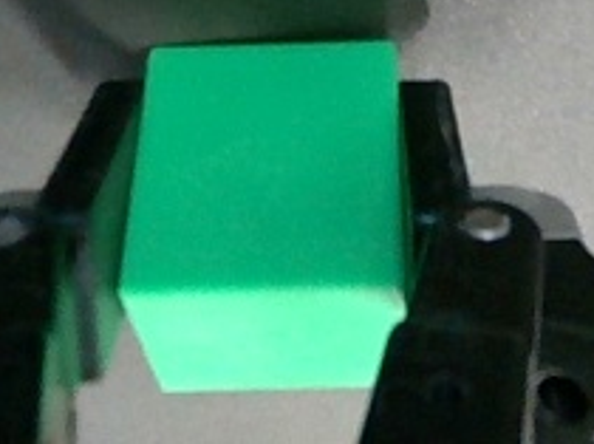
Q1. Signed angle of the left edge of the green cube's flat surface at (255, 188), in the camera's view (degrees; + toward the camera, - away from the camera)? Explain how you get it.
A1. Normal (right, down, forward): x=-0.04, y=-0.42, z=-0.91
Result: -5

